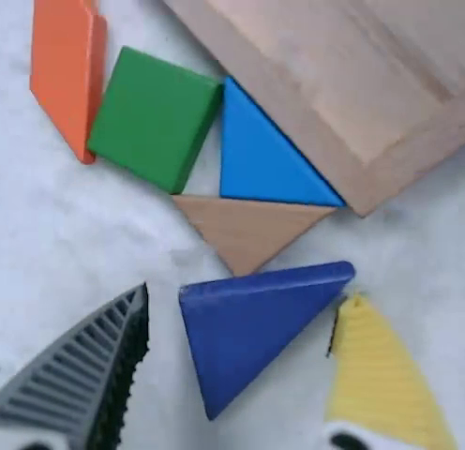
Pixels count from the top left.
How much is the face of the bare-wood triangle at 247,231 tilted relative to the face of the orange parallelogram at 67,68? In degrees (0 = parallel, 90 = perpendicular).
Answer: 6 deg
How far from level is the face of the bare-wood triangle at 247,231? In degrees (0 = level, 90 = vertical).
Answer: 5 deg
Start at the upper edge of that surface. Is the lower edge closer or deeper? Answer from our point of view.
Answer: Deeper
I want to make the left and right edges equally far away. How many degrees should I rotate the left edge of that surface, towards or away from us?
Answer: Turn it towards us by 16 deg
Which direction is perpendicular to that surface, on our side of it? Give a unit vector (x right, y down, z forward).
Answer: x=-0.30, y=0.21, z=-0.93
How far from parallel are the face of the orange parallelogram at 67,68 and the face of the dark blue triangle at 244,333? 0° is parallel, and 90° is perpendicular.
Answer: 22 deg
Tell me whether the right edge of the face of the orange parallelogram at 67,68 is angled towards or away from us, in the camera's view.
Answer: Towards
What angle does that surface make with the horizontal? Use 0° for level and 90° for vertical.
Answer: 9 deg
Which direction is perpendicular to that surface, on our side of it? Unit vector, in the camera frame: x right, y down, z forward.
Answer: x=-0.38, y=0.15, z=-0.91
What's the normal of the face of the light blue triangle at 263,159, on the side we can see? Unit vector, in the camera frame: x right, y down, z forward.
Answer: x=-0.23, y=0.11, z=-0.97
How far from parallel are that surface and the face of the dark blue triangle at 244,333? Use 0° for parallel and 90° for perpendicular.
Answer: 15 deg
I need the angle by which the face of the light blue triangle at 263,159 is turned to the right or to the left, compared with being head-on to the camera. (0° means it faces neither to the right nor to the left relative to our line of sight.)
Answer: Left by 10 deg
